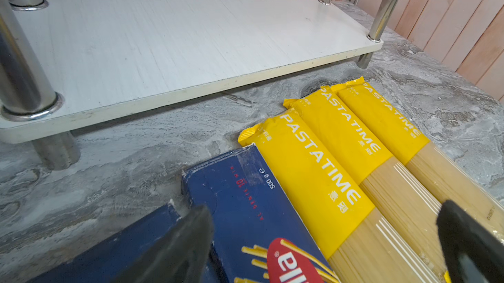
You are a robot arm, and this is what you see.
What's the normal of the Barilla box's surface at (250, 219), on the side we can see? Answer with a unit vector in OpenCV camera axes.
(0.08, -0.64, -0.77)
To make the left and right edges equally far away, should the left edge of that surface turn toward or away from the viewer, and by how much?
turn it 4 degrees away from the viewer
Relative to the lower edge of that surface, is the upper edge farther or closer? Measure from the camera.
farther
